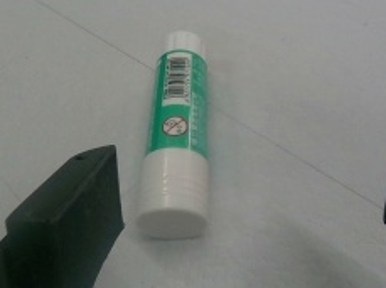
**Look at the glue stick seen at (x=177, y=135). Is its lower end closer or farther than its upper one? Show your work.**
Ends: lower (x=171, y=238); upper (x=183, y=32)
Axis, upper to lower (right, down, forward): (-0.02, 0.82, -0.57)
Result: Closer

